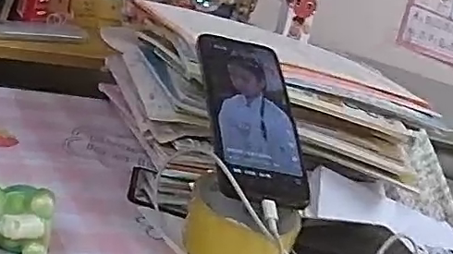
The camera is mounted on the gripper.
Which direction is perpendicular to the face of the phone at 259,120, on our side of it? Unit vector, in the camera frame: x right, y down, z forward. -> (0.36, -0.61, -0.70)
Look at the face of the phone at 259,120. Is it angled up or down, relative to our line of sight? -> Up
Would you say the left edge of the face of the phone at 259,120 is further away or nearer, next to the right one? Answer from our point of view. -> Nearer
